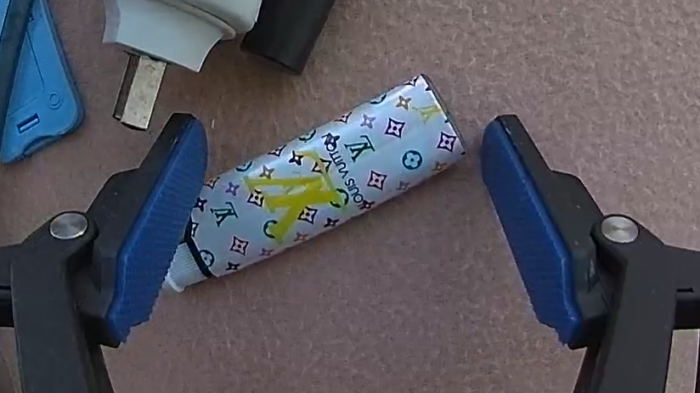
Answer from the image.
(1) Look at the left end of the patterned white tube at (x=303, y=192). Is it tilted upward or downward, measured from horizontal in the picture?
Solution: down
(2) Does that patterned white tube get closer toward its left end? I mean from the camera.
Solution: nope
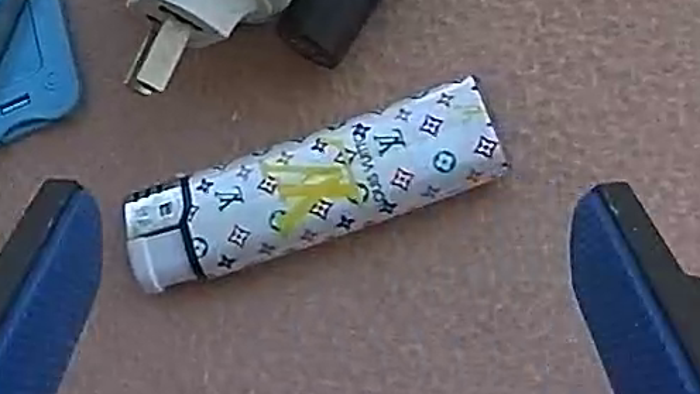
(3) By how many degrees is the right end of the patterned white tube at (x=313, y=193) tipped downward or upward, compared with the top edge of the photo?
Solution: up by 19°
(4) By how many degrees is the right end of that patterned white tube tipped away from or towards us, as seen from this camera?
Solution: towards by 9°
